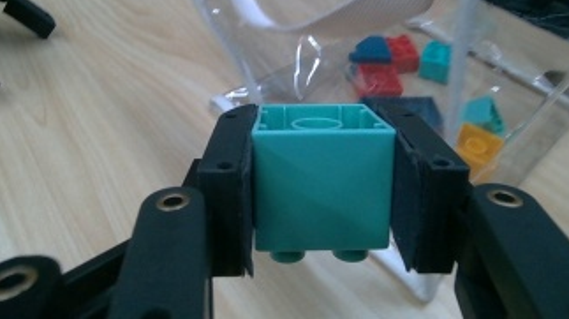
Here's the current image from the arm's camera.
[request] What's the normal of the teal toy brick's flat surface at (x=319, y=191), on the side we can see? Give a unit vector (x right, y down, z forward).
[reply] (-0.01, 0.29, -0.96)
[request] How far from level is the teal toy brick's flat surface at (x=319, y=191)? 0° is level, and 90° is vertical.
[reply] 56°
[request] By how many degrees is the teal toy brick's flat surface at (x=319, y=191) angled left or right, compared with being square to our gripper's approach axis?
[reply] Left by 1°
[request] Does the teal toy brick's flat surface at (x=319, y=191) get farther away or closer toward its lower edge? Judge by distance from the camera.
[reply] Farther away
